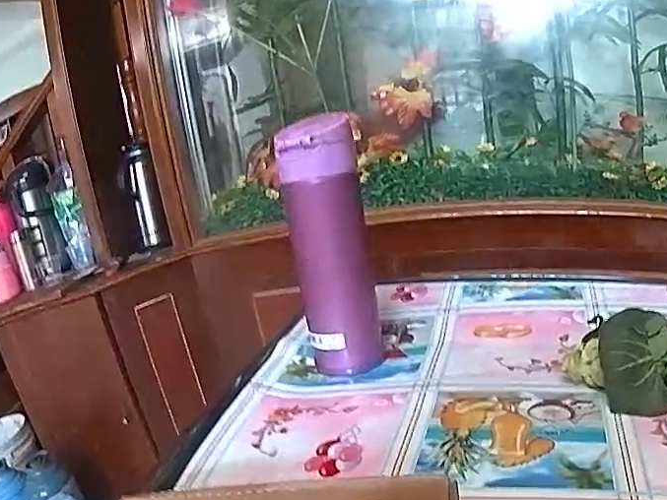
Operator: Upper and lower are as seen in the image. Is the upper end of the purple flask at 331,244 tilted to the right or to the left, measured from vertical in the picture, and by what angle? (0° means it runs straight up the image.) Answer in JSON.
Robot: {"direction": "left", "degrees": 8}
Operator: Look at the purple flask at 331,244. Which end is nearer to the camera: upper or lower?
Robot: upper
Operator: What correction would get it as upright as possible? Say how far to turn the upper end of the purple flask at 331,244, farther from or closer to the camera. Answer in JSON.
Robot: {"turn": "none", "degrees": 0}
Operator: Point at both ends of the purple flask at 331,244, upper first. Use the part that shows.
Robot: 313,115 and 351,375
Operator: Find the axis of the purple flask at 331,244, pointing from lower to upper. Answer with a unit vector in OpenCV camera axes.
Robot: (-0.15, -0.96, -0.21)
